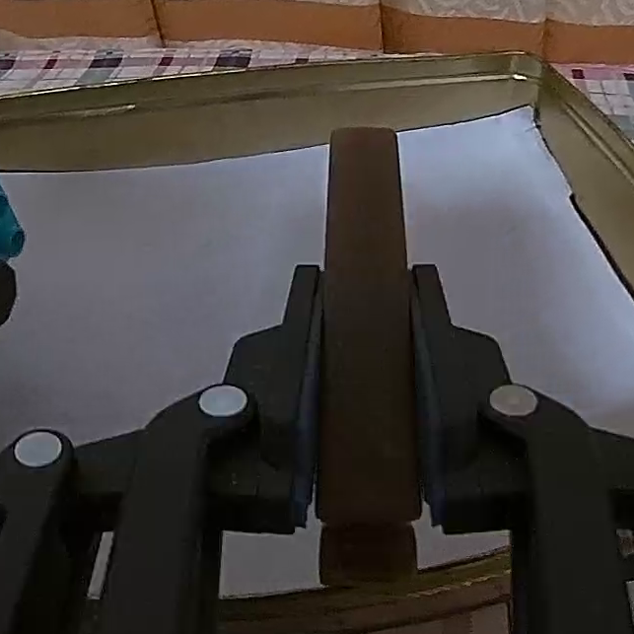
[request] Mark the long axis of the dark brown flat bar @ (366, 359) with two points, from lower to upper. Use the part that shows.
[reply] (367, 587) and (364, 127)
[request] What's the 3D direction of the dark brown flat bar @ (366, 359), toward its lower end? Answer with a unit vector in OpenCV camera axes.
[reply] x=-0.04, y=0.91, z=-0.42
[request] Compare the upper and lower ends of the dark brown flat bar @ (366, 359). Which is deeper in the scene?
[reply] the upper end
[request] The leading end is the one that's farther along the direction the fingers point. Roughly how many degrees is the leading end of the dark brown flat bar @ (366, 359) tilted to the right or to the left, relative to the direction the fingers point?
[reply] 0°
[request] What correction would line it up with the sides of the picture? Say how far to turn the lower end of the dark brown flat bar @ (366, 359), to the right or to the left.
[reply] 0°
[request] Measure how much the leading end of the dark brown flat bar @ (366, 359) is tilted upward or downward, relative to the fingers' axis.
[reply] upward by 32°
